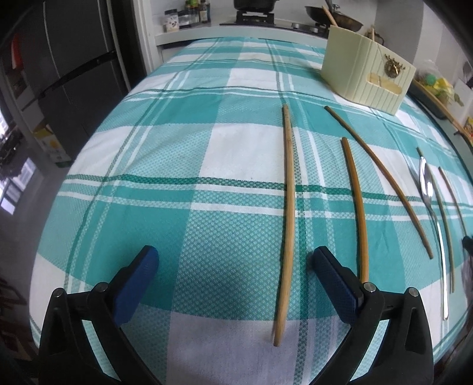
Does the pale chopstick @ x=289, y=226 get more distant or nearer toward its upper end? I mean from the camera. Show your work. Ends: upper x=285, y=104; lower x=276, y=346
Axis, lower to upper (right, down, forward): x=0.16, y=-0.82, z=0.55
Result: More distant.
